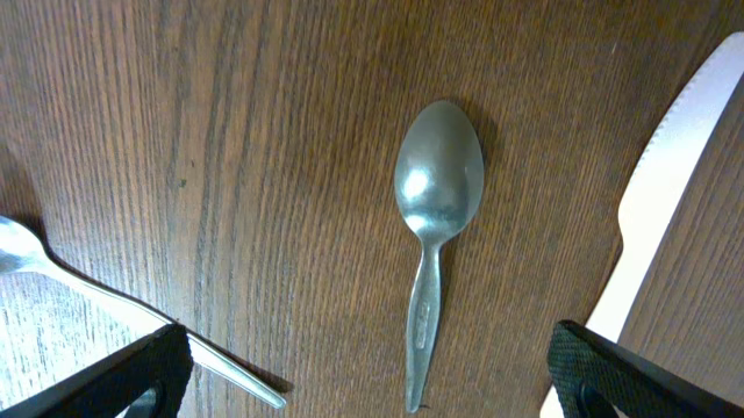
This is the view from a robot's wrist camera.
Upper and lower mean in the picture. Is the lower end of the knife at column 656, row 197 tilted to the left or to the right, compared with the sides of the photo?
to the left
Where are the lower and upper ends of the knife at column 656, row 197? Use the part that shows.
column 598, row 335 and column 727, row 32
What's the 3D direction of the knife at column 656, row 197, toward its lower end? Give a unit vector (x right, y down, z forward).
x=-0.17, y=0.94, z=0.30
